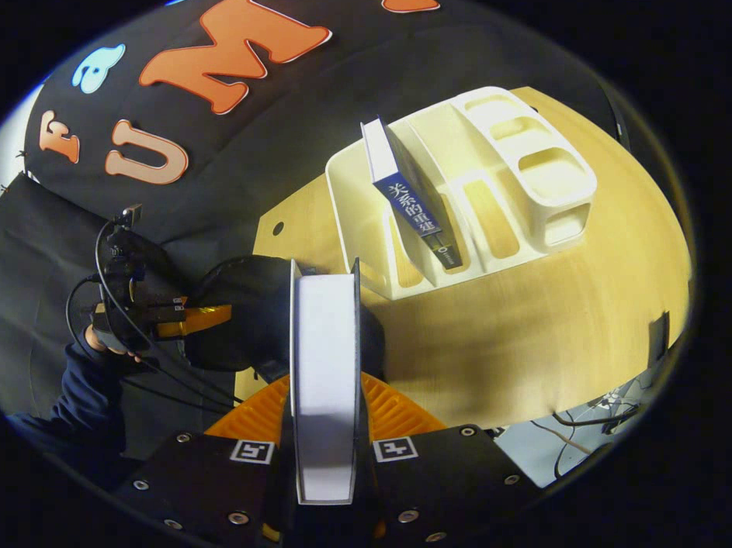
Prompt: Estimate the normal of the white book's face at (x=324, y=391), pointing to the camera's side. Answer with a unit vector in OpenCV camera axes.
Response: (0.13, -0.40, -0.91)

